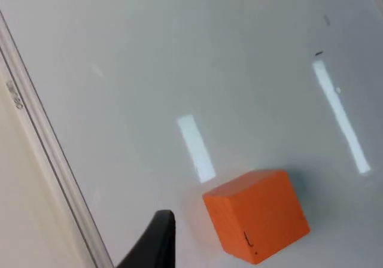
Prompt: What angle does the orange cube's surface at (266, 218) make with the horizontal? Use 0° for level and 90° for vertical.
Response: 5°

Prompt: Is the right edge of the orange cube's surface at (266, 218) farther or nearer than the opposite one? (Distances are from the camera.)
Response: farther

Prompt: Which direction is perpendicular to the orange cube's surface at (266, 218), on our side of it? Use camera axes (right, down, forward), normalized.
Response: x=0.31, y=-0.28, z=-0.91

